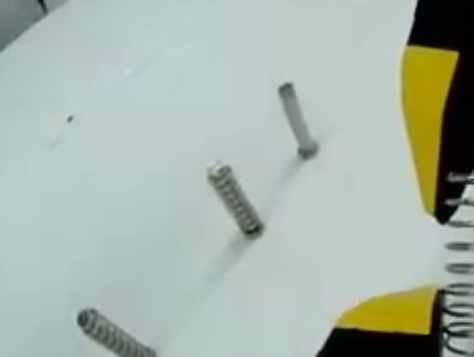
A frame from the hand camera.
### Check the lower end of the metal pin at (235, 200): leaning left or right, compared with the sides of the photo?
Right

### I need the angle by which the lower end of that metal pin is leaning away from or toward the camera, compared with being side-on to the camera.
44 degrees away from the camera

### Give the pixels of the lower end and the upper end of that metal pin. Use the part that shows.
(258, 235) and (214, 165)

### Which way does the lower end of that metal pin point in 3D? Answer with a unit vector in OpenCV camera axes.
x=0.38, y=0.65, z=0.66

